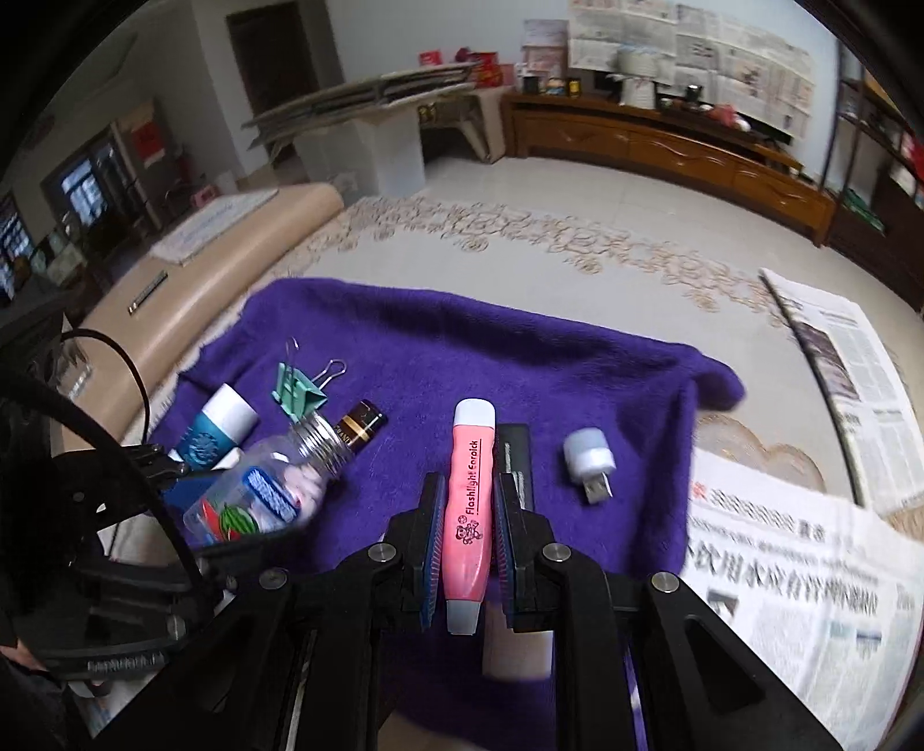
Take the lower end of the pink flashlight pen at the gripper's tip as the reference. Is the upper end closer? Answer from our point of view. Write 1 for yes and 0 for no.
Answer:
0
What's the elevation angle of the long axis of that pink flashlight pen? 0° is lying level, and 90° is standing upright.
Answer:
3°
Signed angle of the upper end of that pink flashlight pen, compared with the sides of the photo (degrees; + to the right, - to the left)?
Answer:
3
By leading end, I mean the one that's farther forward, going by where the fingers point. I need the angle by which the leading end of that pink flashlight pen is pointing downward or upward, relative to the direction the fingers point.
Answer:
42° upward
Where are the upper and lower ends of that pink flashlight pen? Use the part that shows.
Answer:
x=475, y=398 and x=461, y=634
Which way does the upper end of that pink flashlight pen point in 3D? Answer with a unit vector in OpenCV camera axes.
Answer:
[0.07, -0.80, 0.59]
